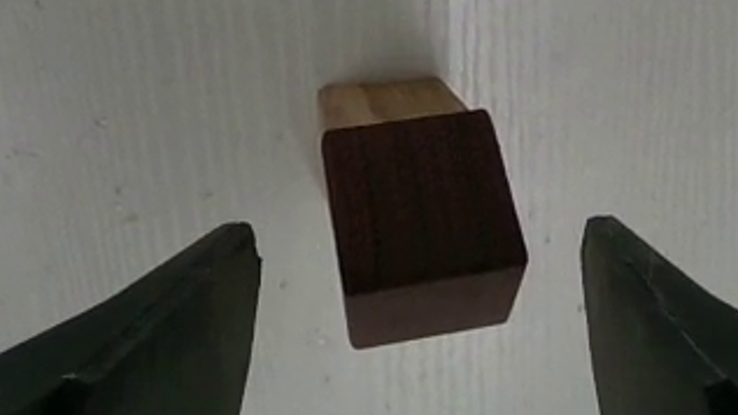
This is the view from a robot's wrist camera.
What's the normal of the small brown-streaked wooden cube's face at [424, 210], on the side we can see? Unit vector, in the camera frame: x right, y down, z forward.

(-0.02, -0.42, -0.91)

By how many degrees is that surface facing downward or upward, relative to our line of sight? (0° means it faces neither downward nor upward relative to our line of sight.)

upward by 25°

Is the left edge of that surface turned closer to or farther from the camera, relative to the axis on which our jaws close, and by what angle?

closer to the camera by 4°

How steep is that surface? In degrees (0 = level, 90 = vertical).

45°

